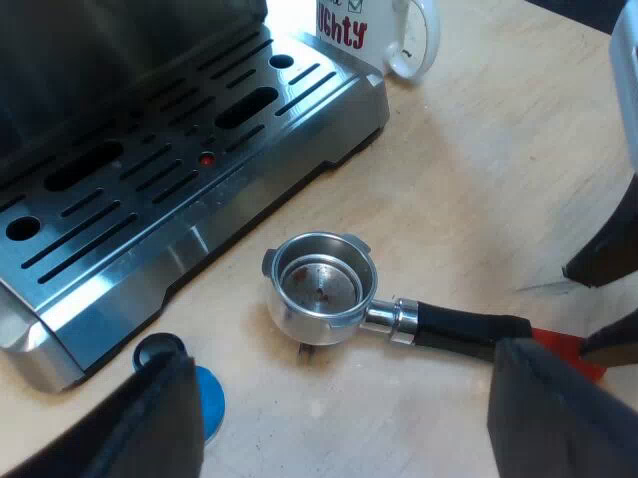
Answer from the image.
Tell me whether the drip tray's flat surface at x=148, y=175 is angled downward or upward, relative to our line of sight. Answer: Upward
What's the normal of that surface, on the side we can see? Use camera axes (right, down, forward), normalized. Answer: x=0.02, y=-0.63, z=-0.77
